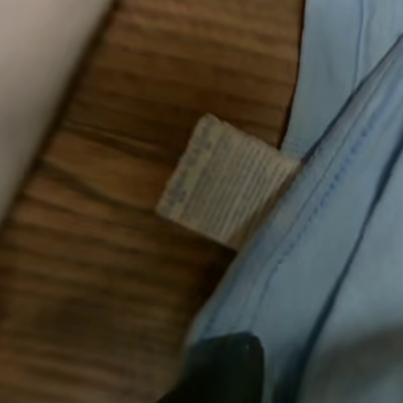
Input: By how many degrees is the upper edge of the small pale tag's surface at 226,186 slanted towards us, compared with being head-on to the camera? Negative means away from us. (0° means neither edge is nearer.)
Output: 1
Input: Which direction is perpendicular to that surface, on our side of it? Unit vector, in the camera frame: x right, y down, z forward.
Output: (-0.17, 0.06, -0.98)
